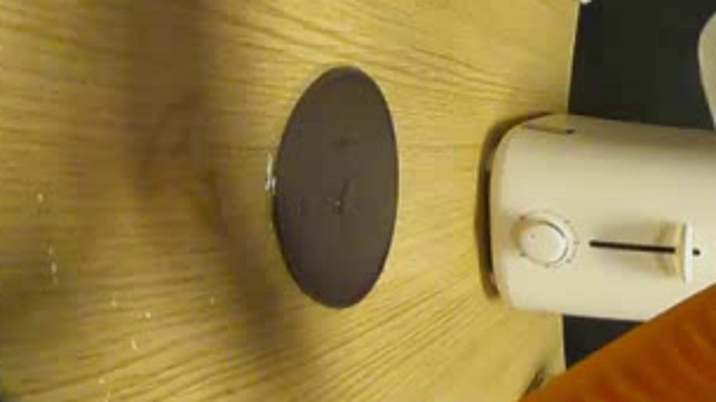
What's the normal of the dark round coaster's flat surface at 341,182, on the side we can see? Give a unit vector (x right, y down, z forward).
x=0.87, y=0.11, z=-0.47
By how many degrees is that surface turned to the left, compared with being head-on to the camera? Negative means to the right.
-60
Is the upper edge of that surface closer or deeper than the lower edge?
closer
